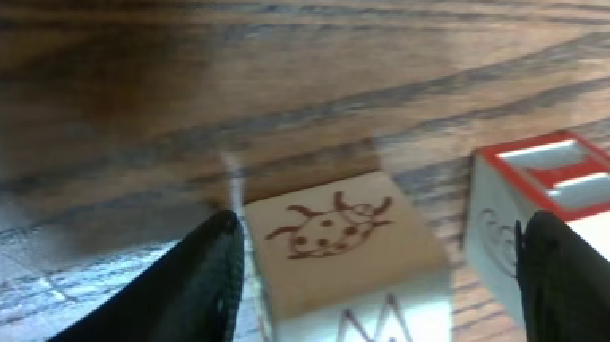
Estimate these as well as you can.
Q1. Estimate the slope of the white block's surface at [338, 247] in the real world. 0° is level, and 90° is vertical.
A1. 89°.

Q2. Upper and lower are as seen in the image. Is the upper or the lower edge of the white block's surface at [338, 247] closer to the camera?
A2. Lower.

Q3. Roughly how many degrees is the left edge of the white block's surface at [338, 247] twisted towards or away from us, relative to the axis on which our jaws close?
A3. Away by 4°.

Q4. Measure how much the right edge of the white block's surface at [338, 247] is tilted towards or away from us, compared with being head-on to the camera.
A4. Towards by 8°.

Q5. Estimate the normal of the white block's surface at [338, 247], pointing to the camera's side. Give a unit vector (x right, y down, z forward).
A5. [-0.11, -0.84, -0.54]

